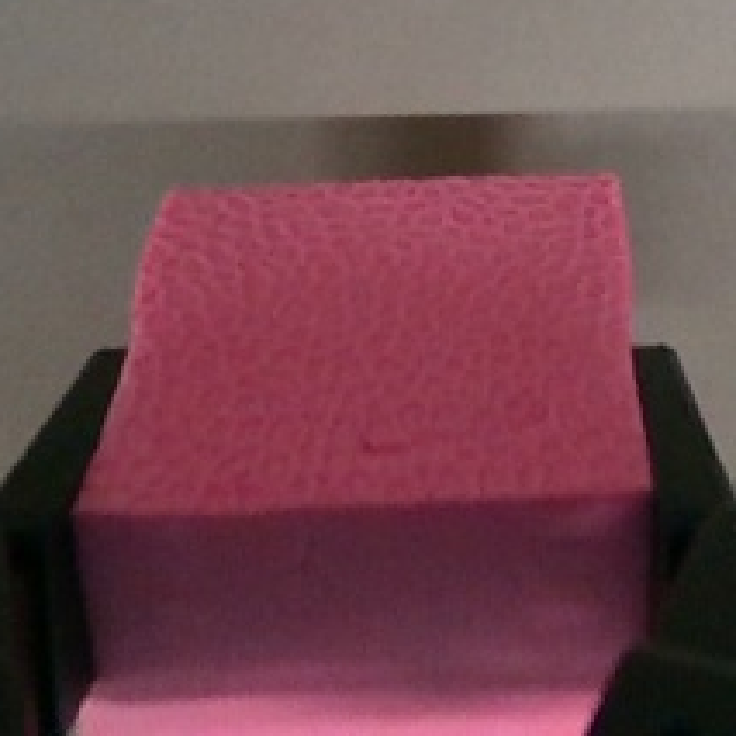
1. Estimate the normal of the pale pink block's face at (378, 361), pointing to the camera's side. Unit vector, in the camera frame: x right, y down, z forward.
x=-0.04, y=-0.80, z=-0.60
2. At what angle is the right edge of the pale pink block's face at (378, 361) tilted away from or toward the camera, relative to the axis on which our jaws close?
0 degrees
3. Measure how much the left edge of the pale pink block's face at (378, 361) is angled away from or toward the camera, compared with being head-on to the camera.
away by 3 degrees
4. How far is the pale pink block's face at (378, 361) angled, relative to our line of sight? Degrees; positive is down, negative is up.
-54
